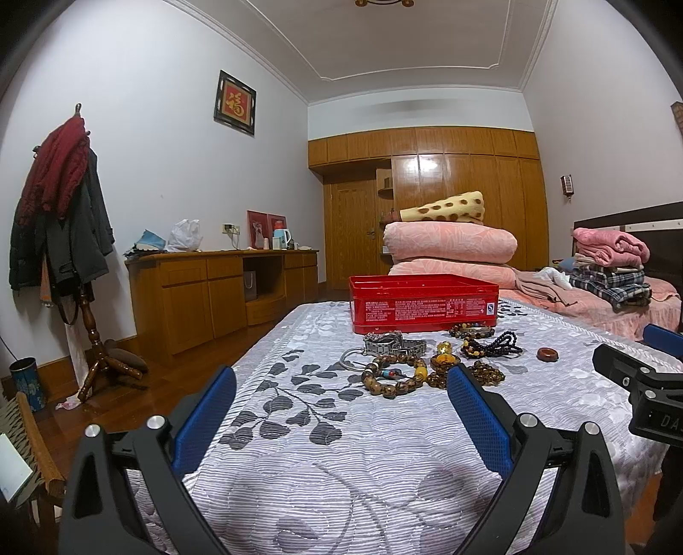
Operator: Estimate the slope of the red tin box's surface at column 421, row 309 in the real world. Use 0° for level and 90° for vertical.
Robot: 90 degrees
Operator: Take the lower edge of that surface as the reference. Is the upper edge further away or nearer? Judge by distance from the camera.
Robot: Nearer
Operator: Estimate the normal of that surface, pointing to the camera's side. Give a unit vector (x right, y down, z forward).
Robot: x=0.00, y=0.07, z=-1.00
